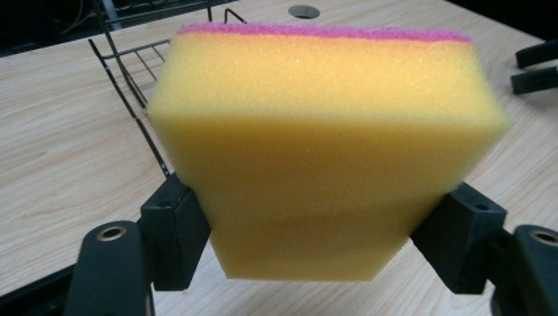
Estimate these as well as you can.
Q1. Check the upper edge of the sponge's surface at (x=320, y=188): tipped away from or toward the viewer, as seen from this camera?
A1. toward

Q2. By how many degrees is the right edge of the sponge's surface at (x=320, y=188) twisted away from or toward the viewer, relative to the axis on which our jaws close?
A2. 2 degrees toward

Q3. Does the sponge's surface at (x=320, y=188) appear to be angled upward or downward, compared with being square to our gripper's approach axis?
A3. down

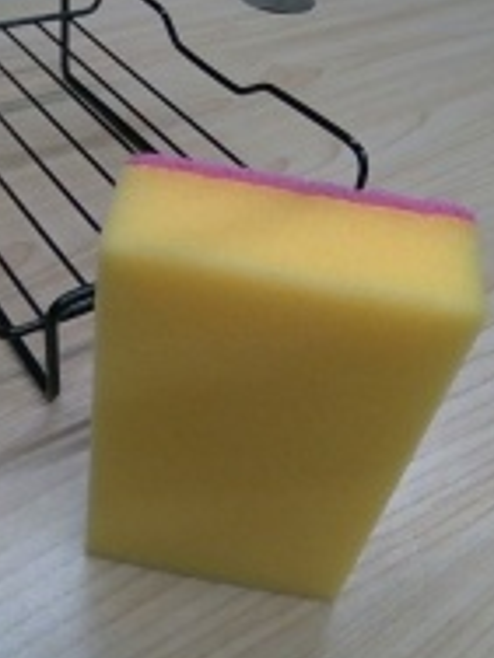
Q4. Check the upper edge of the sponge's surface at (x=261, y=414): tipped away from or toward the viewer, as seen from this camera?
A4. toward

